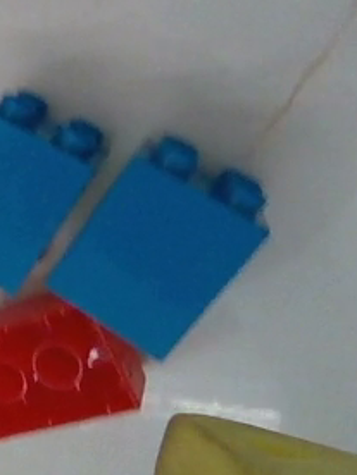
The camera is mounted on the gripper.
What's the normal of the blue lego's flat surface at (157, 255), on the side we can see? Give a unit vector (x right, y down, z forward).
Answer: [-0.02, 0.23, -0.97]
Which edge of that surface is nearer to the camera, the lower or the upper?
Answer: upper
